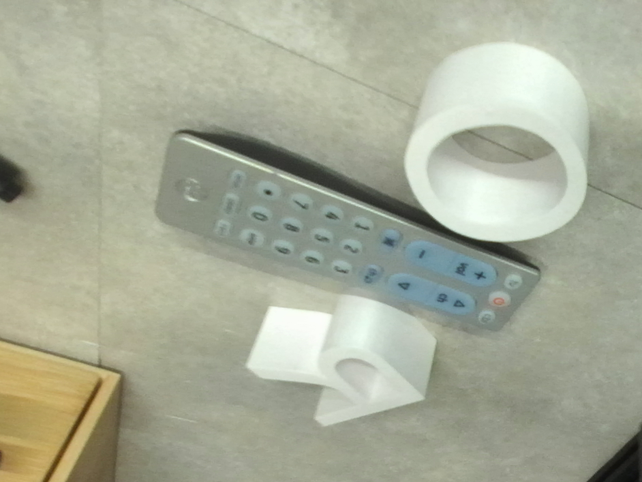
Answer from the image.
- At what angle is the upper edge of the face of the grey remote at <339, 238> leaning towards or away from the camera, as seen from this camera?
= towards by 42 deg
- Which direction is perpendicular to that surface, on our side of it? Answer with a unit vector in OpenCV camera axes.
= (-0.17, 0.67, -0.72)
